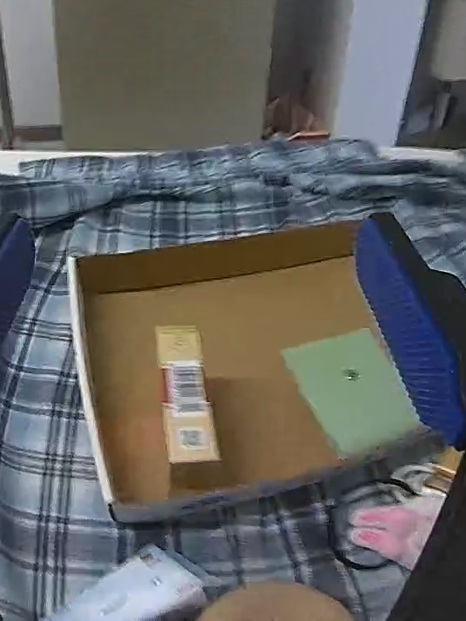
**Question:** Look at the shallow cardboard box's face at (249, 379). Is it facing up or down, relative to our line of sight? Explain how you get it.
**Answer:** Normal (right, down, forward): [0.11, -0.64, -0.76]
Result: Up

